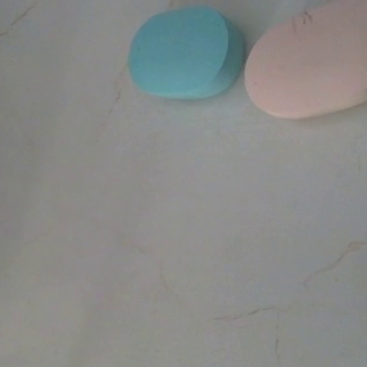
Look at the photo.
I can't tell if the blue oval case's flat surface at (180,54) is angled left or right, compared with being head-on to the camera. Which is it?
Left
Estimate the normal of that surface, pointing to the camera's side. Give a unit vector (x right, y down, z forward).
[-0.50, -0.03, -0.87]
